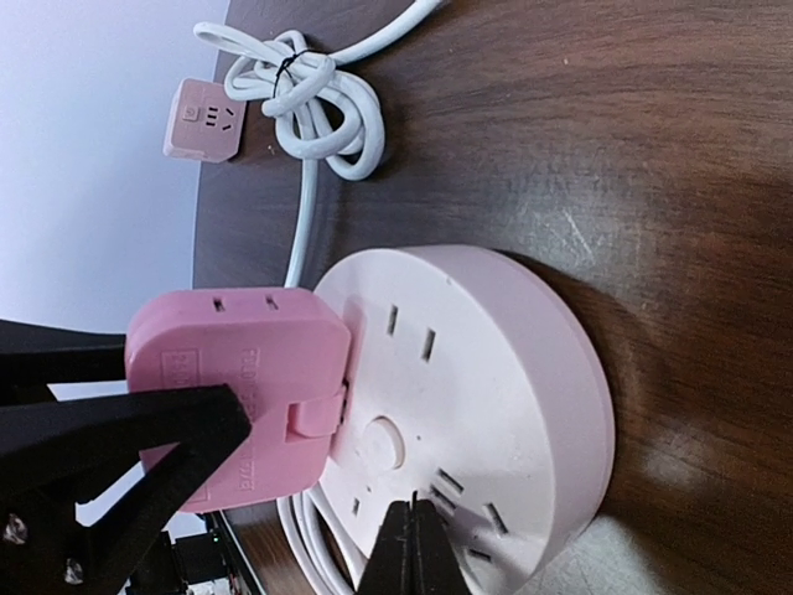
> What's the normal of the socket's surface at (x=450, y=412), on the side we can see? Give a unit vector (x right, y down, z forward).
[-0.76, 0.07, -0.65]
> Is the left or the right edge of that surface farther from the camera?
the left edge
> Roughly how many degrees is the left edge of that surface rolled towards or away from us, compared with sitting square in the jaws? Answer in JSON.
{"direction": "away", "degrees": 48}
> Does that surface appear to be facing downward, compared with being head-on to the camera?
yes
